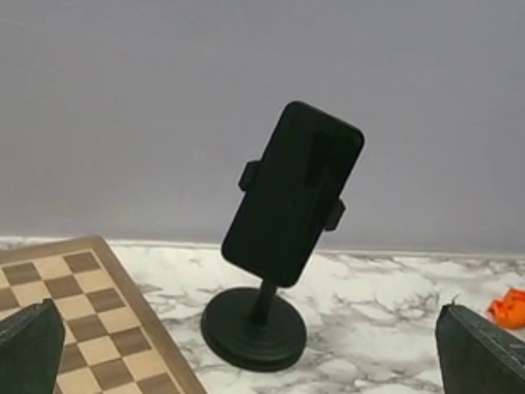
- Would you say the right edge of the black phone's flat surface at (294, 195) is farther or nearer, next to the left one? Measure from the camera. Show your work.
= Normal (right, down, forward): x=-0.20, y=0.15, z=-0.97
Result: nearer
